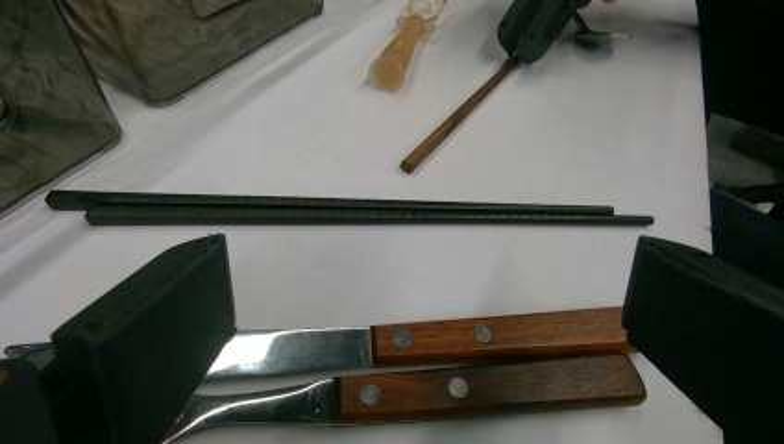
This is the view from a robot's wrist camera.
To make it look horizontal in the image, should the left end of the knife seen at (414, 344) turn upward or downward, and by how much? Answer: Turn it 4° upward
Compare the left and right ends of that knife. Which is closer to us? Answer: The left end
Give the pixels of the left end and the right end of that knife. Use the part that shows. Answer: (208, 358) and (626, 327)
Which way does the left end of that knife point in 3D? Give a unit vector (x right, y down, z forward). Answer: [-1.00, 0.05, -0.08]
